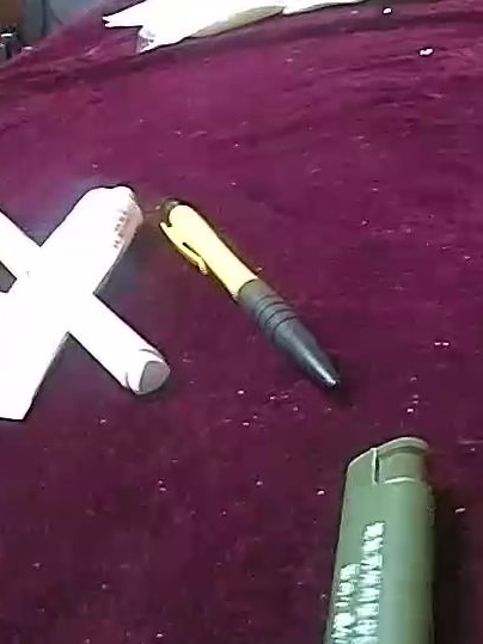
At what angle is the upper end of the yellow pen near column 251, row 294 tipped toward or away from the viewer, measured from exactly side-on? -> away by 55°
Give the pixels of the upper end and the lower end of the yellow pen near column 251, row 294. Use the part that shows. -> column 162, row 203 and column 339, row 385
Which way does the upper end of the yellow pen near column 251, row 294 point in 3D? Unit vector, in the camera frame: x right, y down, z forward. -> (-0.41, -0.46, 0.78)
